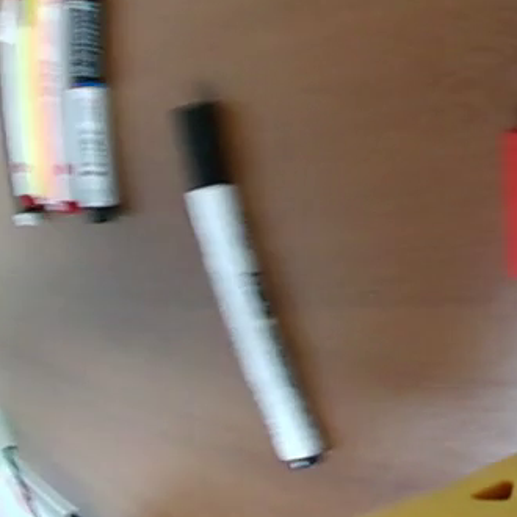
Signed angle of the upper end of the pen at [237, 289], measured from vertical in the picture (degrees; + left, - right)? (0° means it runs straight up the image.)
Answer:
18
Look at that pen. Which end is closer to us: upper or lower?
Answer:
upper
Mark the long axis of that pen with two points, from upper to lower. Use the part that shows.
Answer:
[191, 104] and [307, 466]
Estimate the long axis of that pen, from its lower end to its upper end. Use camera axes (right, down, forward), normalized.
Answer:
x=-0.28, y=-0.95, z=-0.10
